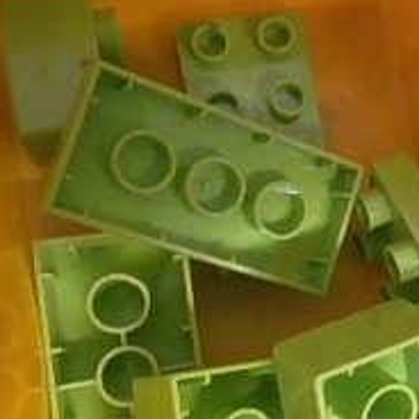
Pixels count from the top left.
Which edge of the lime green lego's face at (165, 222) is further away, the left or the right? The right edge
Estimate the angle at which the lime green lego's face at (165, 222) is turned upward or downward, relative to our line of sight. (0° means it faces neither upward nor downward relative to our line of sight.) 3° downward
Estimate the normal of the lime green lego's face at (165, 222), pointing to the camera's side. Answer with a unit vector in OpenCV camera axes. [0.25, 0.04, -0.97]
